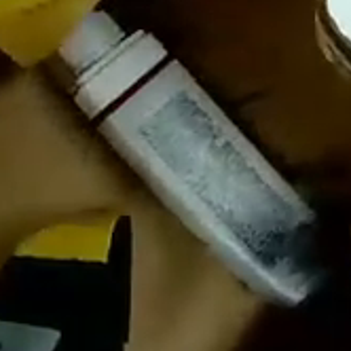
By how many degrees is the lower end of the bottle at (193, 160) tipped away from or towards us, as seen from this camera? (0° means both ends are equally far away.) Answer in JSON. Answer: {"direction": "away", "degrees": 12}
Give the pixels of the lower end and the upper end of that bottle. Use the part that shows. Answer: (314, 290) and (80, 22)
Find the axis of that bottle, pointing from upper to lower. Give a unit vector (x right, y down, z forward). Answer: [0.64, 0.75, 0.17]
